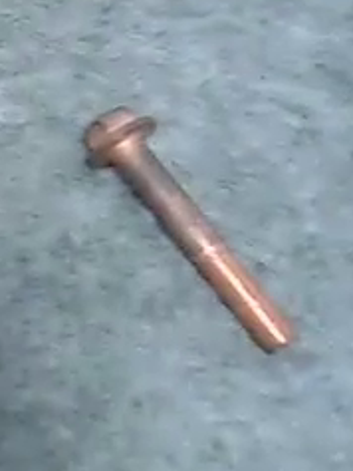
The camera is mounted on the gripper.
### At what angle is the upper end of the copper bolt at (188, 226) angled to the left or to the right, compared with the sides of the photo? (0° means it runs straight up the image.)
39° left

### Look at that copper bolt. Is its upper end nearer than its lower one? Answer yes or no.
No

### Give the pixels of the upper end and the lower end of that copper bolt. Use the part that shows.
(100, 116) and (284, 346)

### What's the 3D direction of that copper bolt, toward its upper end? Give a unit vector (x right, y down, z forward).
(-0.57, -0.79, 0.19)

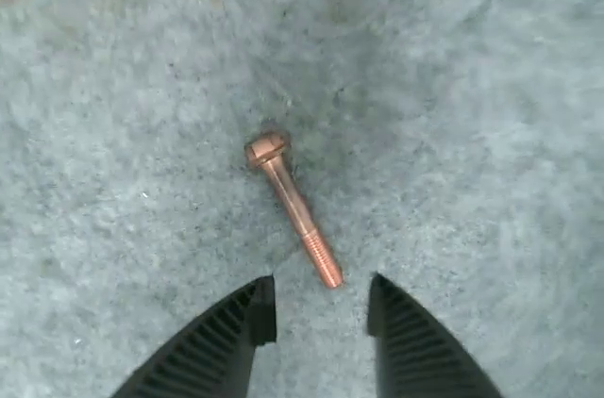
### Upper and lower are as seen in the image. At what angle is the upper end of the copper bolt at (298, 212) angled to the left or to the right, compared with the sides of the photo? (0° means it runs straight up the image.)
28° left

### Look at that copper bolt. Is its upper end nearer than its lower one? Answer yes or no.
Yes

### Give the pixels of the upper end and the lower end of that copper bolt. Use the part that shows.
(258, 137) and (337, 286)

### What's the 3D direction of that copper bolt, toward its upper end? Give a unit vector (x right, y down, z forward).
(-0.45, -0.87, -0.21)

